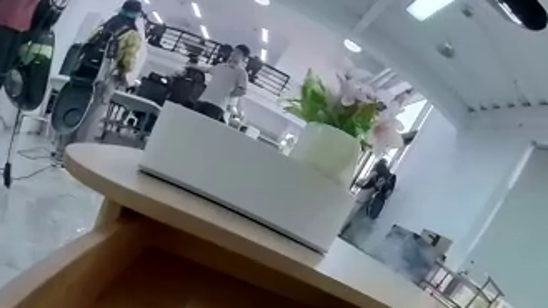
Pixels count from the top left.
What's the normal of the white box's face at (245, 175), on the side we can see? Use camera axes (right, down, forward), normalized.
(0.05, -0.09, -1.00)
